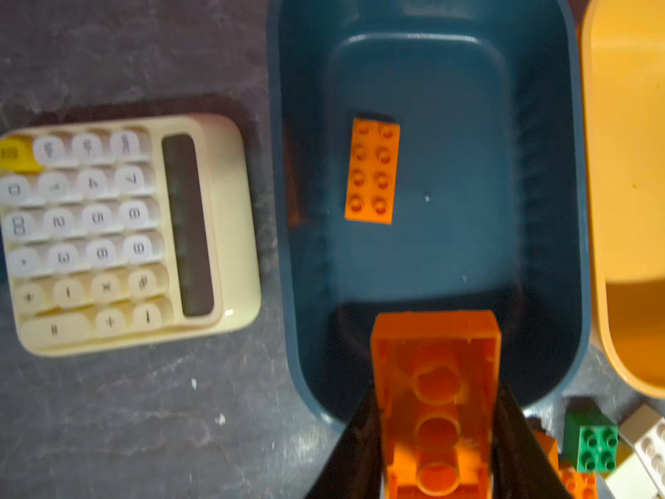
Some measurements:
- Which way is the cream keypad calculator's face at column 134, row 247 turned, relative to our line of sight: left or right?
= Left.
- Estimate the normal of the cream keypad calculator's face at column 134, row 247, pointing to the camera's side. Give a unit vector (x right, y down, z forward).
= x=-0.17, y=0.09, z=-0.98
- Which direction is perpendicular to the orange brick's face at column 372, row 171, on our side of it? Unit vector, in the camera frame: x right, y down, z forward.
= x=-0.14, y=0.09, z=-0.99
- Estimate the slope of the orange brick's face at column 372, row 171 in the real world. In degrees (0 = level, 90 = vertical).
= 3 deg.
